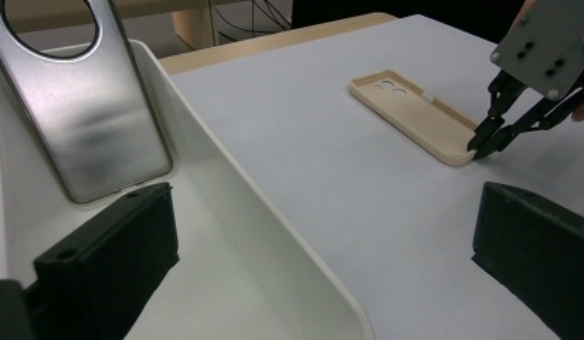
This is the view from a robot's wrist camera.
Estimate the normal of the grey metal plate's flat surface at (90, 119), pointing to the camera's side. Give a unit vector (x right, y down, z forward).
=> [0.52, 0.17, -0.84]
